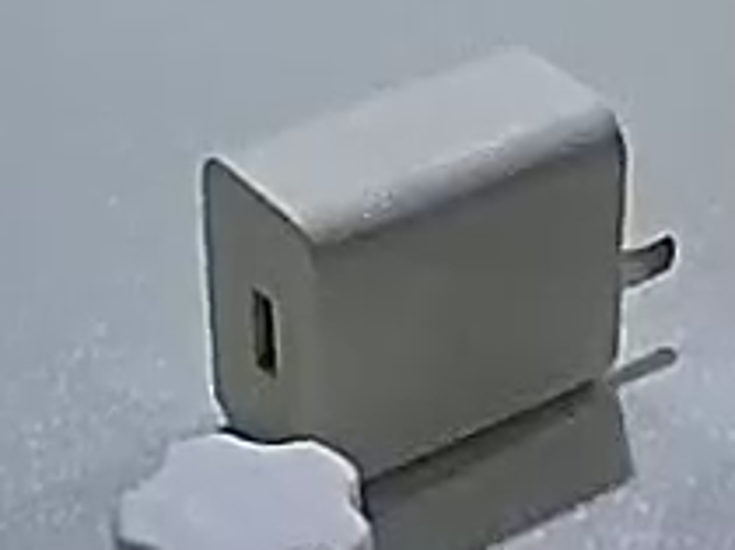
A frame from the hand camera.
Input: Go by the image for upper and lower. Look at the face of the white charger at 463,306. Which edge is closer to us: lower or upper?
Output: Upper.
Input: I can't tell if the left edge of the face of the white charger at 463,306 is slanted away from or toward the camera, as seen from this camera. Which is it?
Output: Toward.
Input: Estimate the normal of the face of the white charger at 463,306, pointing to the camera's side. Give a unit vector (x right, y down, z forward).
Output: x=0.51, y=0.43, z=-0.74
